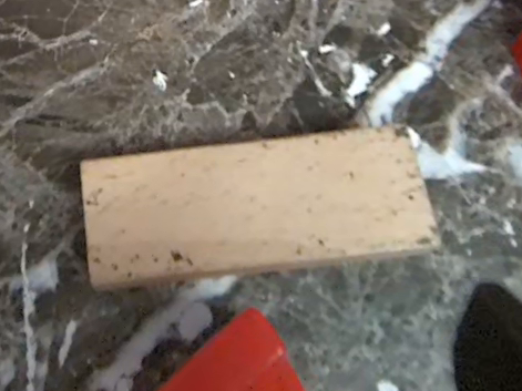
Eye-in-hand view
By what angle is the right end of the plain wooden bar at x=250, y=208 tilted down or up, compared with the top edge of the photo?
Up by 6 deg.

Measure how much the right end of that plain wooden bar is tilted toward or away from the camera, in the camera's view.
Away by 8 deg.

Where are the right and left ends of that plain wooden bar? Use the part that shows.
x=427, y=188 and x=85, y=227

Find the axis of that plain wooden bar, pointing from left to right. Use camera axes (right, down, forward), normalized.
[0.98, -0.14, 0.15]

